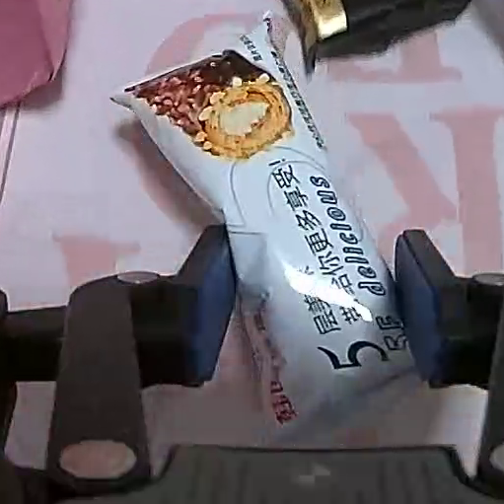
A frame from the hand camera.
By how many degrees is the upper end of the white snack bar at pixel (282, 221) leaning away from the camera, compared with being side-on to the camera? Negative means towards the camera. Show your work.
Ends: upper (204, 44); lower (362, 395)
Axis, lower to upper (right, down, forward): (-0.38, -0.89, 0.25)
Result: 17
